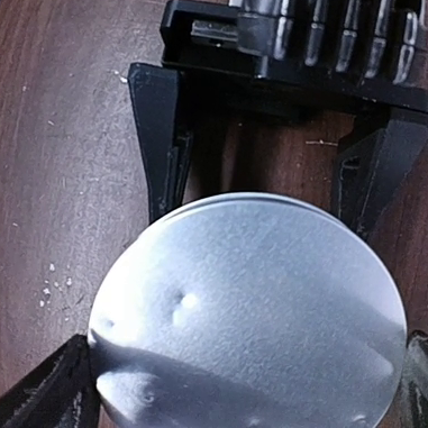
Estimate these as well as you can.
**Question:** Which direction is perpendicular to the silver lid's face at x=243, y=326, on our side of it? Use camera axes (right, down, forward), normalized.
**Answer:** x=-0.06, y=-0.07, z=-1.00

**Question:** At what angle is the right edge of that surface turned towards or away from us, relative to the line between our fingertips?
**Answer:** away by 2°

